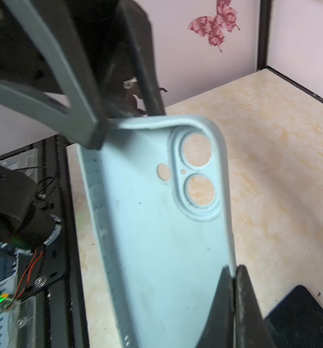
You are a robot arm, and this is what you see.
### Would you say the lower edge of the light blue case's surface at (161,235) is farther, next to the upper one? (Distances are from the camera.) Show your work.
Normal (right, down, forward): [-0.57, 0.28, -0.78]
Result: yes

